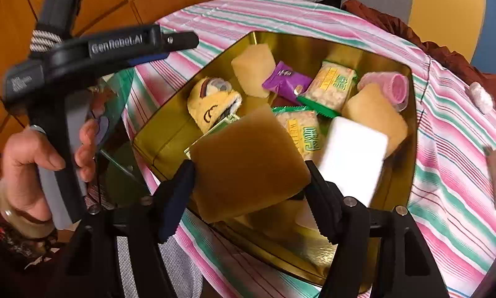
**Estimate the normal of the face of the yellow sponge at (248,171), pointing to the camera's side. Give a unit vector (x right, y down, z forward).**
(-0.23, -0.21, -0.95)

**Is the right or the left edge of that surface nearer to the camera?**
Right.

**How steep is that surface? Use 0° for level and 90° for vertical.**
17 degrees.

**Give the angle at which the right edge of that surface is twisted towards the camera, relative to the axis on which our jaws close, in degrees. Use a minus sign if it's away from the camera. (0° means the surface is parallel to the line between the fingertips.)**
14

